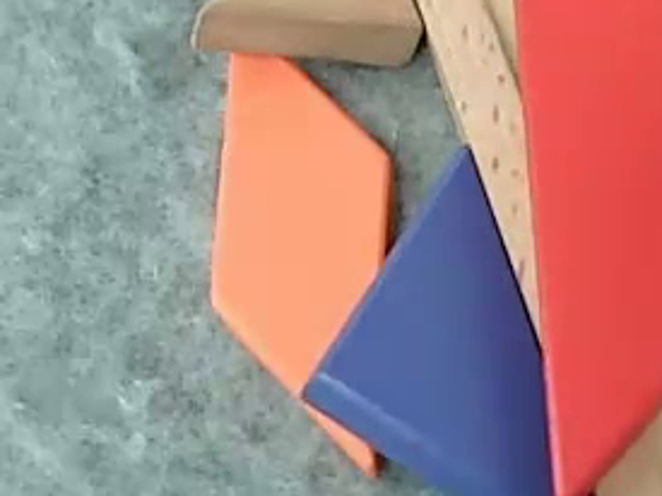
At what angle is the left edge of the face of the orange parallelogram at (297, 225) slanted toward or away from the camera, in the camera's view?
13 degrees away from the camera

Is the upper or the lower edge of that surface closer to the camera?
The lower edge

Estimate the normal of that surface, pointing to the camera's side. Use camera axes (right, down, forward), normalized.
[-0.17, -0.42, -0.89]

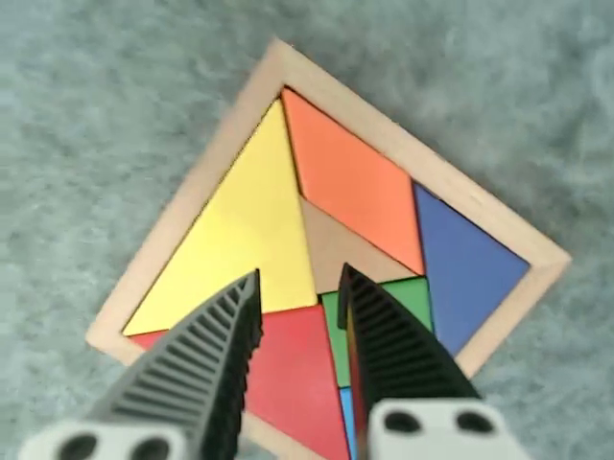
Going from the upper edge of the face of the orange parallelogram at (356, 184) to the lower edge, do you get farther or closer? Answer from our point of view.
Farther

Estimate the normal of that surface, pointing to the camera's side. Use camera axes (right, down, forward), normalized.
[0.03, 0.26, -0.97]

